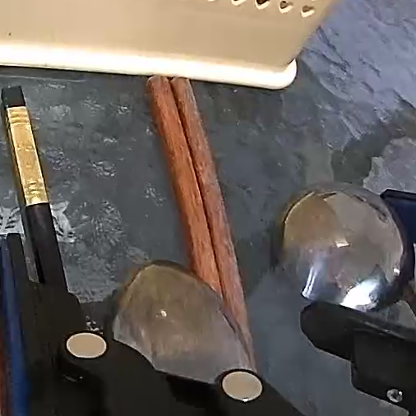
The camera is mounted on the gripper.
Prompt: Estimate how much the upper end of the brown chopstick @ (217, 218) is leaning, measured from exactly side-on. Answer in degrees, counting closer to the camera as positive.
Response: -21

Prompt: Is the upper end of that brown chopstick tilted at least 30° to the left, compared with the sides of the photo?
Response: No

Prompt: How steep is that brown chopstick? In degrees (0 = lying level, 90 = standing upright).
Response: 0°

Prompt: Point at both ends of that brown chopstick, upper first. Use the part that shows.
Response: (177, 77) and (245, 361)

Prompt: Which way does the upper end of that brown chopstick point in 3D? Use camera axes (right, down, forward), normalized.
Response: [-0.24, -0.91, 0.35]

